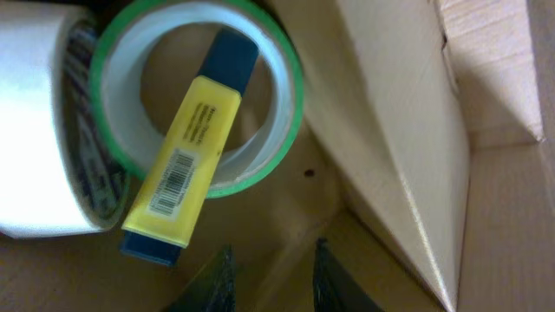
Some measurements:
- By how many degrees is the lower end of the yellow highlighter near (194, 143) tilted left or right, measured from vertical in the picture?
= 23 deg left
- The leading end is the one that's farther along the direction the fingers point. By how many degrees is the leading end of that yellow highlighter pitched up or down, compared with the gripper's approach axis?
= 41 deg up
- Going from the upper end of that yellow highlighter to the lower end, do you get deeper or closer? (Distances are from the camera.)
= closer
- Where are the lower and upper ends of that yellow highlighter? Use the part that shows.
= (145, 259) and (241, 35)
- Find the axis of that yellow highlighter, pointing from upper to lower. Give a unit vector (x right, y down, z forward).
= [-0.26, 0.88, -0.39]
